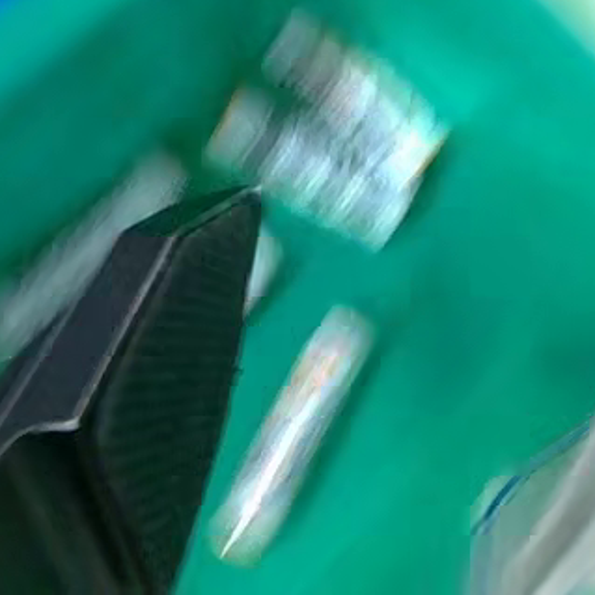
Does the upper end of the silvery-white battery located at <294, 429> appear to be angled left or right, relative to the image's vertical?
right
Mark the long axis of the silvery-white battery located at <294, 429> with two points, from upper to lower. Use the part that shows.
<353, 311> and <228, 562>
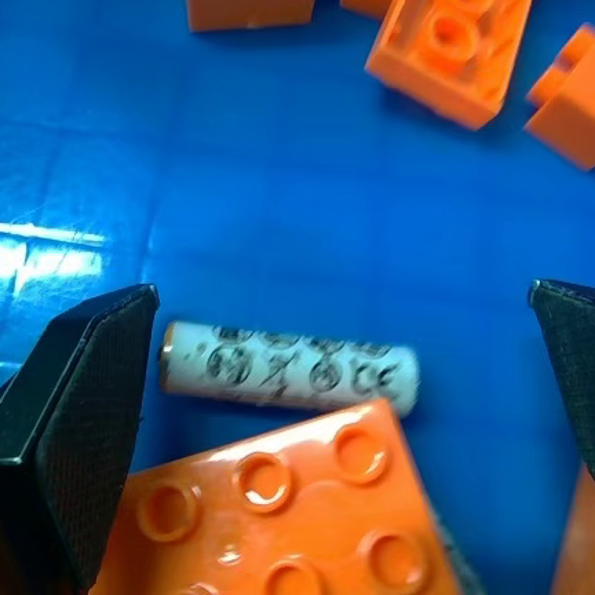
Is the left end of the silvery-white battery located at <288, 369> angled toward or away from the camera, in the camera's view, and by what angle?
toward by 6°
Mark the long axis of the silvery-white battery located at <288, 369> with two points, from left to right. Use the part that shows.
<160, 358> and <419, 380>
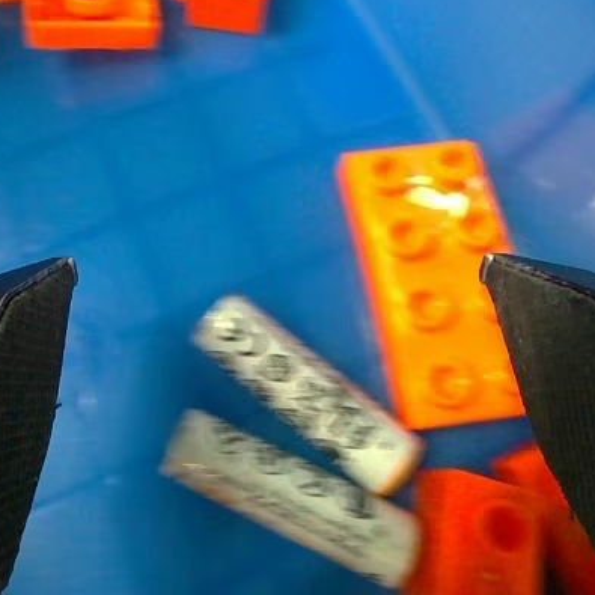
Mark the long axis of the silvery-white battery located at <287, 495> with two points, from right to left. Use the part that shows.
<417, 559> and <172, 438>
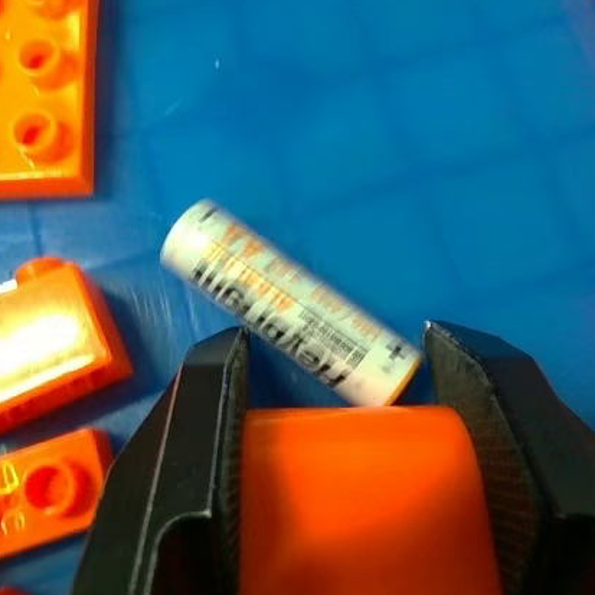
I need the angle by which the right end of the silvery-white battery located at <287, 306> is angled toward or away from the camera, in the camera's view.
toward by 7°
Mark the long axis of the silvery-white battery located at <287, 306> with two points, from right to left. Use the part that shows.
<402, 390> and <175, 223>
